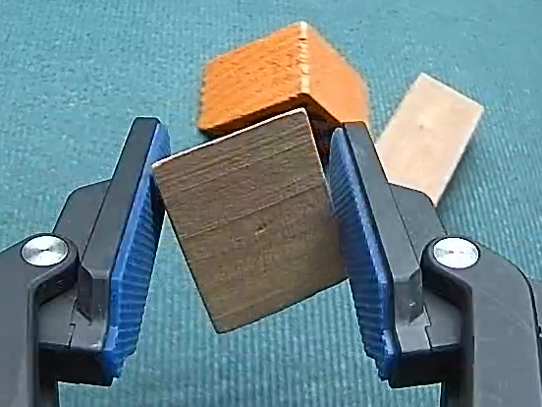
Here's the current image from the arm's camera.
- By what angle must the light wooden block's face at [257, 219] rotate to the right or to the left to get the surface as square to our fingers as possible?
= Turn it left by 9 degrees.
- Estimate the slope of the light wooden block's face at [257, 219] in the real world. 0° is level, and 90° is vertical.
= 40 degrees.
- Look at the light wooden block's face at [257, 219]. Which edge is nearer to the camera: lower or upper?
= Upper.
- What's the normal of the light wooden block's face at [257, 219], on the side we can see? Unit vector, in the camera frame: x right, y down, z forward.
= x=0.20, y=0.27, z=-0.94
